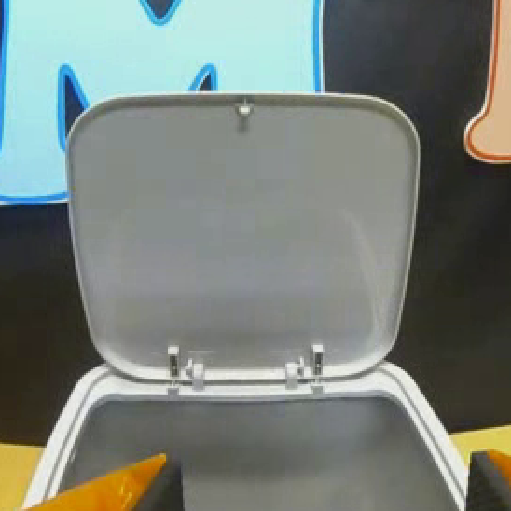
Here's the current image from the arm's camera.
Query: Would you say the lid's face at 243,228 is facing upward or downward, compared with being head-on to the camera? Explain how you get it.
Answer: Normal (right, down, forward): x=0.04, y=0.44, z=-0.90
Result: Downward.
